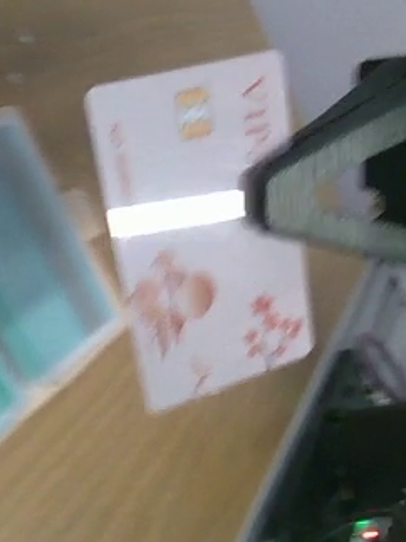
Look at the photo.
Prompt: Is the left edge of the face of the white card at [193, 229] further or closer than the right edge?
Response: closer

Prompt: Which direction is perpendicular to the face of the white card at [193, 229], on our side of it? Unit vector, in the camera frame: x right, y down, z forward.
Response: [0.43, 0.14, -0.89]

